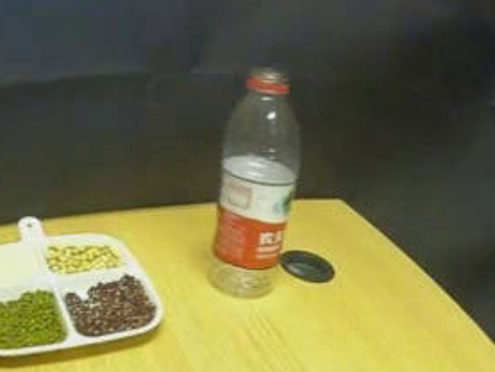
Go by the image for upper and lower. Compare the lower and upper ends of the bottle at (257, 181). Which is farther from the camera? The lower end
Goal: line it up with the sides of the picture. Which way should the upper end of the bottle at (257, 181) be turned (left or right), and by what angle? Turn it left by 8 deg
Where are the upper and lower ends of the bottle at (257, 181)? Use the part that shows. (268, 68) and (237, 296)
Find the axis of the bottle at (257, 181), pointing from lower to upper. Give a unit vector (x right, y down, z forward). [0.16, -0.96, -0.22]
